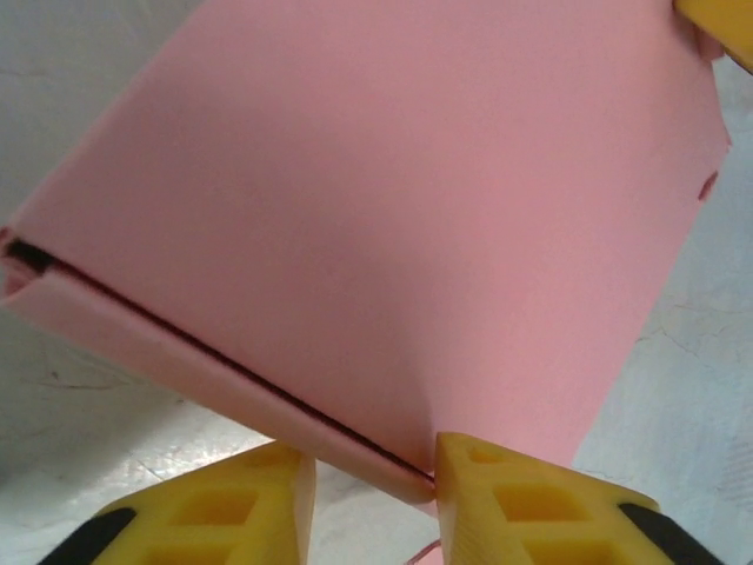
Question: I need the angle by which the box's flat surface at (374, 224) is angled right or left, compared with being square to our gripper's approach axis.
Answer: 37 deg right

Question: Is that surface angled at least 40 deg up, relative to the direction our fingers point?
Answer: no

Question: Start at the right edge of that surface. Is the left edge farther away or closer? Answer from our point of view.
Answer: closer

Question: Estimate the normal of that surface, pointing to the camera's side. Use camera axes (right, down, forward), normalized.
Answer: [0.59, 0.10, -0.80]

